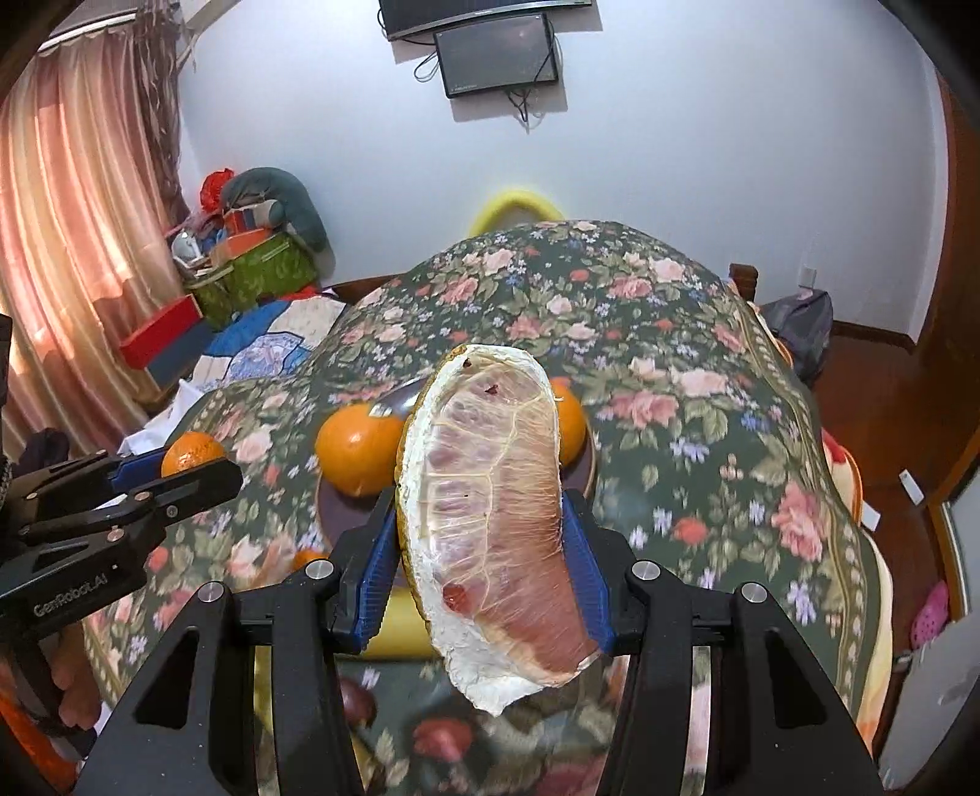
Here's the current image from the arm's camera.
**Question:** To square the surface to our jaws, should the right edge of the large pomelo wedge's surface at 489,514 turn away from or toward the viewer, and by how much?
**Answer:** turn it toward the viewer by 17°

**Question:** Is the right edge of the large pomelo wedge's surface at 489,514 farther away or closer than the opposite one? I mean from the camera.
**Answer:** farther away

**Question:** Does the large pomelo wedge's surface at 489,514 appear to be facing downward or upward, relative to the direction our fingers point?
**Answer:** up

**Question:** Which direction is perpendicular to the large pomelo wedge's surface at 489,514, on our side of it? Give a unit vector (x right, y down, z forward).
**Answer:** [0.32, -0.34, -0.88]

